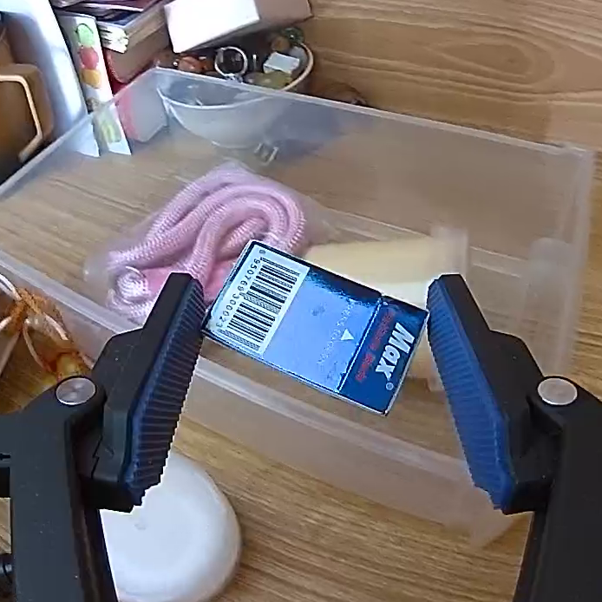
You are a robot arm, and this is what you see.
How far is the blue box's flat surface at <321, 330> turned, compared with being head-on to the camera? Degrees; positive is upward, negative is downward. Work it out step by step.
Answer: Normal (right, down, forward): (0.00, -0.36, -0.93)
Result: 18
